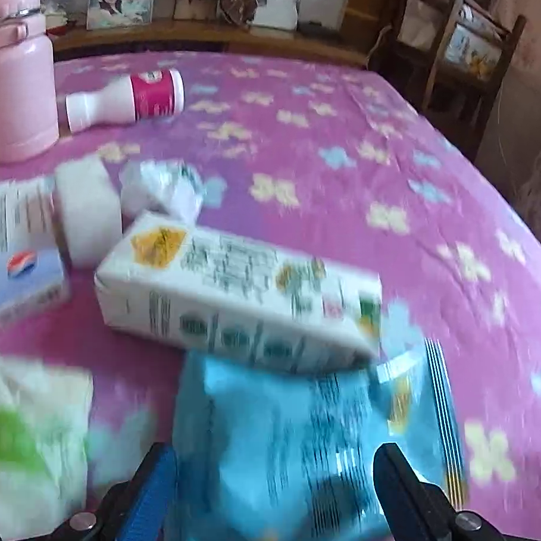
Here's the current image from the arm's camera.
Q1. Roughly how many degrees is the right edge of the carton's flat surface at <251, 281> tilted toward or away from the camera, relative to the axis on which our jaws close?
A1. 11° away from the camera.

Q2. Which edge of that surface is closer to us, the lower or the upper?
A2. The lower edge.

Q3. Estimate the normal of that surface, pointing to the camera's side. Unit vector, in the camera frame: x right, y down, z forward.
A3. x=0.19, y=-0.70, z=-0.69

